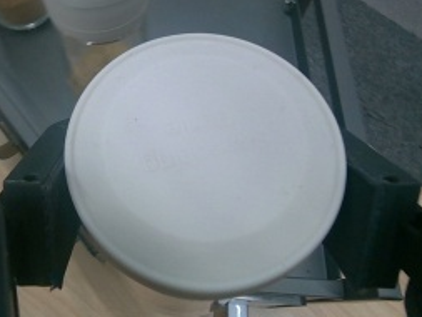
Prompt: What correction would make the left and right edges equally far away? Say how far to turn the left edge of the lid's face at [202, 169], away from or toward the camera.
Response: Turn it away from the camera by 8 degrees.

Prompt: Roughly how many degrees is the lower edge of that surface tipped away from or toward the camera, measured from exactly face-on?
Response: Toward by 19 degrees.

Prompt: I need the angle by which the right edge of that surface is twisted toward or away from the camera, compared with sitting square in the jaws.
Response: Away by 1 degree.

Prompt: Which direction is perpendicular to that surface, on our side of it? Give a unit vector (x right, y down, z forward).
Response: (0.15, -0.34, -0.93)

